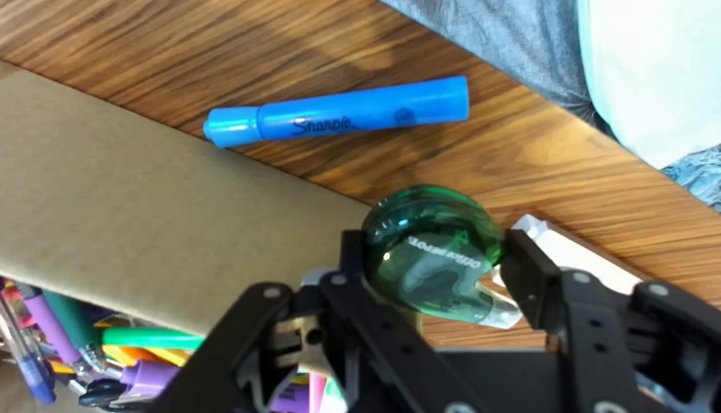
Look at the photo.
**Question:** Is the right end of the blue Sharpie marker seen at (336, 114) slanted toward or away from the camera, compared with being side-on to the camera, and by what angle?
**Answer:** toward by 12°

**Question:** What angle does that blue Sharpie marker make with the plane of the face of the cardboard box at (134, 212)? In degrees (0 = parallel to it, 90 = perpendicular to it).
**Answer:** 33°

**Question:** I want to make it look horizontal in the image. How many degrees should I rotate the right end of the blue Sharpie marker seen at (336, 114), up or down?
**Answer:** turn it down by 8°

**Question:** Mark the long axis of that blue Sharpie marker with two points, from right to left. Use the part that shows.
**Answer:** (468, 95) and (204, 132)

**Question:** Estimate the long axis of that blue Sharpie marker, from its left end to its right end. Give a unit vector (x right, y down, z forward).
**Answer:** (0.98, -0.10, -0.17)

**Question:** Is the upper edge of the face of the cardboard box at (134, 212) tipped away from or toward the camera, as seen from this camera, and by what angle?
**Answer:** away by 46°

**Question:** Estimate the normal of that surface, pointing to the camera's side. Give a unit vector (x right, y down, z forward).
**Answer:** (0.38, -0.73, -0.57)

